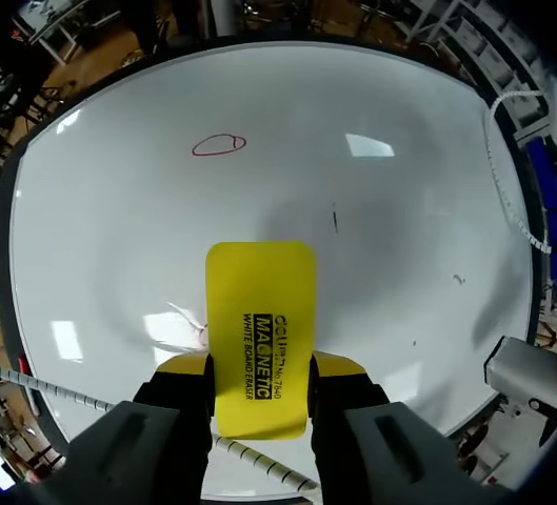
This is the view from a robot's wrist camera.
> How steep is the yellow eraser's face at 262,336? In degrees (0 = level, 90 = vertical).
1°.
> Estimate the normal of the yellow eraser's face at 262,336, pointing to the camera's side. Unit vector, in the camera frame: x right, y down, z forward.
[0.09, -0.06, -0.99]
